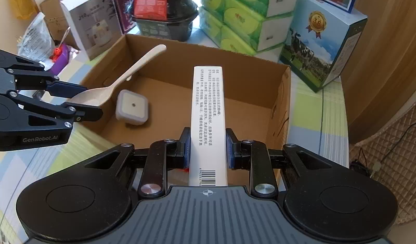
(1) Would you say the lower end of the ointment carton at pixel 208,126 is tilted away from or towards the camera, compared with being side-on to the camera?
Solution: towards
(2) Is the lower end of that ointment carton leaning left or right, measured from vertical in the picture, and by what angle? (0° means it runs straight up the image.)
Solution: 0°
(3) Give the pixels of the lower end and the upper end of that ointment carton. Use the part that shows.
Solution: 208,186 and 208,66
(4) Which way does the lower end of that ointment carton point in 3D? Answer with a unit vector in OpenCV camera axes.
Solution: [0.00, 0.92, -0.39]
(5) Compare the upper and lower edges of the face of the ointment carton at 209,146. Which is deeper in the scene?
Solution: upper
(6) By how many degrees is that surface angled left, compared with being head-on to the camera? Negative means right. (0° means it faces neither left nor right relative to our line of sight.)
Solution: 0
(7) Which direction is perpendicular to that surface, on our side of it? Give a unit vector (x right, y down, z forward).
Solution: [-0.01, -0.37, -0.93]
